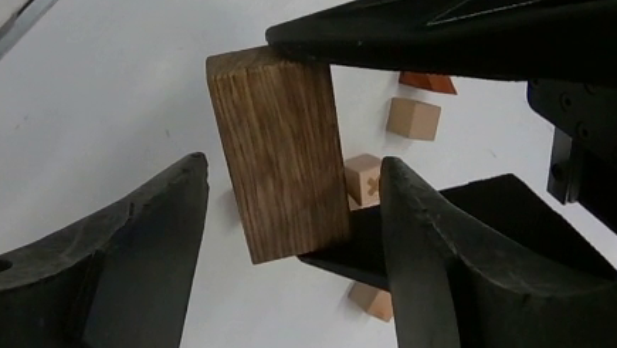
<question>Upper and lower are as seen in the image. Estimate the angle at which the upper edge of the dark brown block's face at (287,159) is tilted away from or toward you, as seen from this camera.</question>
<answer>Toward by 31°</answer>
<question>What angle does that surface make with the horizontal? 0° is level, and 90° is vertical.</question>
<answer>25°</answer>
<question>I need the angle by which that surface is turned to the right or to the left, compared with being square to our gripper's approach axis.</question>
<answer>Right by 10°</answer>
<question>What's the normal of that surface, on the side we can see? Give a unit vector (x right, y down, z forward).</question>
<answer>[0.14, 0.53, -0.84]</answer>
